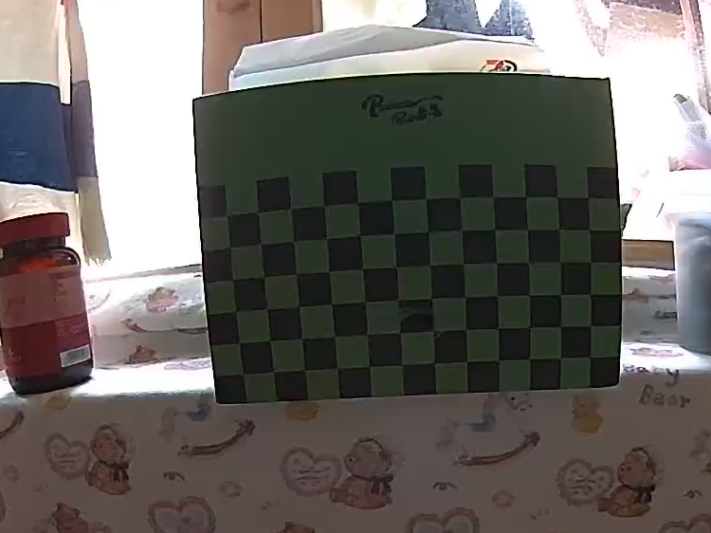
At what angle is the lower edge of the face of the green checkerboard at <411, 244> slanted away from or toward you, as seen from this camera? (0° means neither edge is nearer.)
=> away by 1°
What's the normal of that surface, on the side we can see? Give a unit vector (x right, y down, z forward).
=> x=-0.06, y=0.05, z=-1.00
